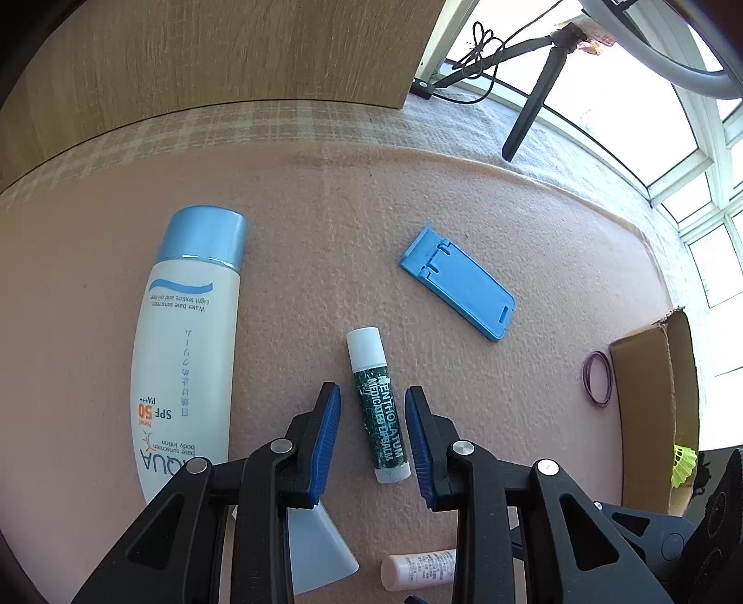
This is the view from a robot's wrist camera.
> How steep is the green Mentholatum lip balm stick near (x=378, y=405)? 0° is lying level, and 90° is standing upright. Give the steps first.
Ends: upper (x=360, y=328); lower (x=396, y=482)
Axis, lower to upper (right, down, forward): (-0.22, -0.93, 0.30)
Up: (0.27, -0.35, -0.90)
Result: 0 degrees
